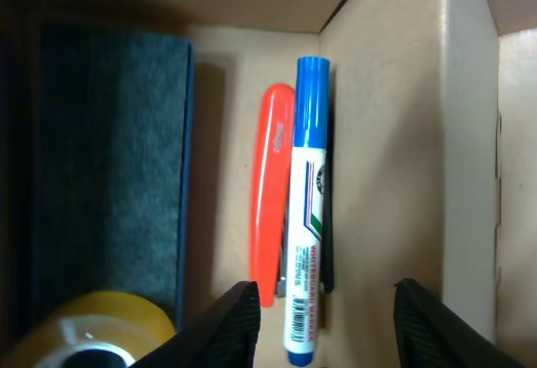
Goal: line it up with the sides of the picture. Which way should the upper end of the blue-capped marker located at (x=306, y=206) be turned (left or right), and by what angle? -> Turn it left by 3°
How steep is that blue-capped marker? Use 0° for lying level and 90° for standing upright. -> 2°
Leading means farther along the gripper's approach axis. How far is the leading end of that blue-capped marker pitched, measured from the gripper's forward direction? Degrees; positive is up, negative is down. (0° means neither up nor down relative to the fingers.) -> 70
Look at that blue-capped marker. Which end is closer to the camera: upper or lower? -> The upper end
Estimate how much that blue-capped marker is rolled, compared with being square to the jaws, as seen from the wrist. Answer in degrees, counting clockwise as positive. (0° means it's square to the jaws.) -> 3
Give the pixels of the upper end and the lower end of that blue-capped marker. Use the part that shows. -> (x=315, y=56) and (x=297, y=366)
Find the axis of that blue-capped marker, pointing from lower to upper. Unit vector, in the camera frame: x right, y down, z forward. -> [0.05, -0.99, -0.10]
